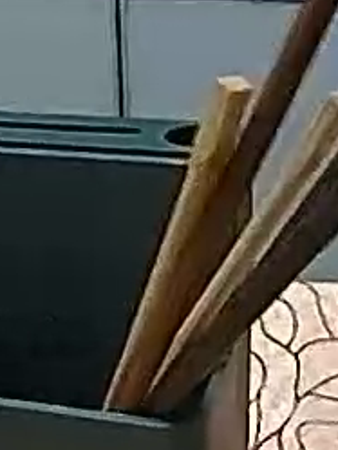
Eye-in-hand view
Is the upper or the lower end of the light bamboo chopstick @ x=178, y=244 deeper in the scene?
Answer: The lower end
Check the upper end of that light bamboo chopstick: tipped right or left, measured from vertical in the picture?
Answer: Right
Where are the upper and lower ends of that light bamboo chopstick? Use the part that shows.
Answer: x=234, y=75 and x=122, y=413
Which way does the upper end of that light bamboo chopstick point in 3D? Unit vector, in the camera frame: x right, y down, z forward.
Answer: x=0.26, y=-0.80, z=-0.54
